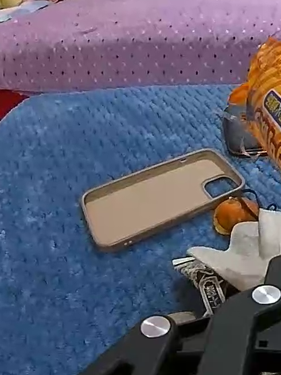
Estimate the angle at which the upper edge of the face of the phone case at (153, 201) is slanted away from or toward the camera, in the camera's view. 47° away from the camera
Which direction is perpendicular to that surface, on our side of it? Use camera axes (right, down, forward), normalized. x=-0.17, y=-0.75, z=-0.64
